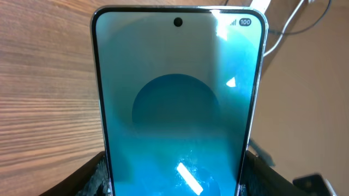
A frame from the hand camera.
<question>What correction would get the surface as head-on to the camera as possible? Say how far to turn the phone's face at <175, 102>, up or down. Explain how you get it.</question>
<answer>Normal (right, down, forward): [-0.01, 0.28, -0.96]
Result: turn it up by 18 degrees</answer>
